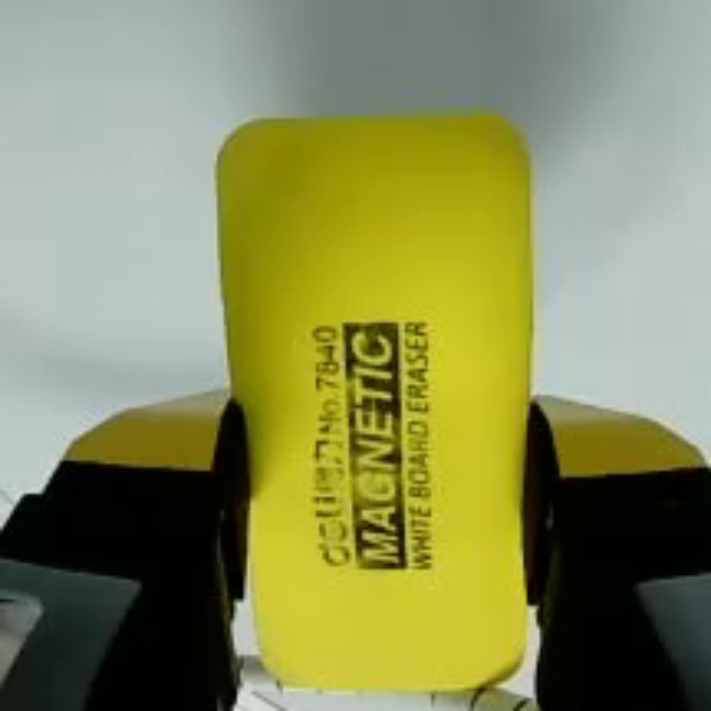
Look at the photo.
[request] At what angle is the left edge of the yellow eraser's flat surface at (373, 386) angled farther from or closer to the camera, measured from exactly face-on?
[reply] 3 degrees farther from the camera
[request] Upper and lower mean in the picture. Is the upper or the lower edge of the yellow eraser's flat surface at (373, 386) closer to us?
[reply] the upper edge
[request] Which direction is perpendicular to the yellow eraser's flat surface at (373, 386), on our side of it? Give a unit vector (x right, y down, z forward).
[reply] (-0.08, 0.21, -0.98)
